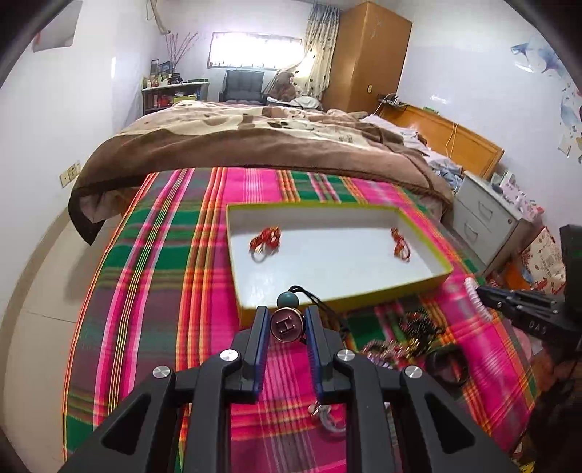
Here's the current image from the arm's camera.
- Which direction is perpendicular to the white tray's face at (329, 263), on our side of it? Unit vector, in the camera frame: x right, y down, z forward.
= x=0.17, y=-0.76, z=-0.63
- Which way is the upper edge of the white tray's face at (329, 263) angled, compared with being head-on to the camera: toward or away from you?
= away from me
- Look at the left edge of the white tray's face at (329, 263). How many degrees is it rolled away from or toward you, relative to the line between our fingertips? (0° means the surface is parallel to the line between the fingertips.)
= 8° toward me
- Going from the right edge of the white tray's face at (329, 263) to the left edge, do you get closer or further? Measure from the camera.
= closer
